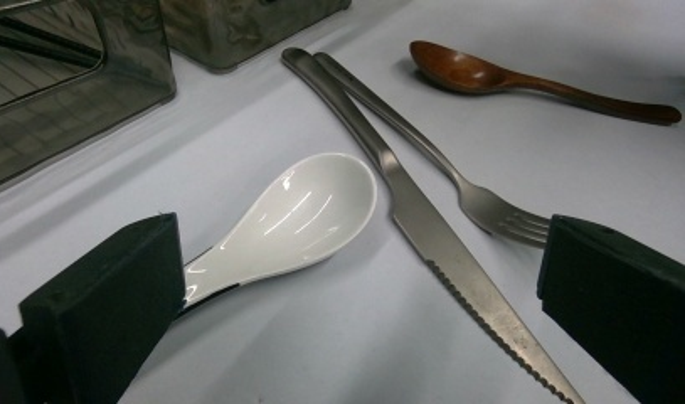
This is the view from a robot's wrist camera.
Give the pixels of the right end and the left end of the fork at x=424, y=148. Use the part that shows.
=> x=537, y=253 and x=318, y=51
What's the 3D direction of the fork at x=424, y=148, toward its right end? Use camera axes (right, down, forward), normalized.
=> x=0.57, y=0.69, z=-0.44
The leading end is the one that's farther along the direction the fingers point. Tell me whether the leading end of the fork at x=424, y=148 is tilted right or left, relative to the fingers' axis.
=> left
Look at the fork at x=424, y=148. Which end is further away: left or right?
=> left
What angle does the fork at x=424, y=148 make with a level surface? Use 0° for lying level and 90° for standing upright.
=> 0 degrees
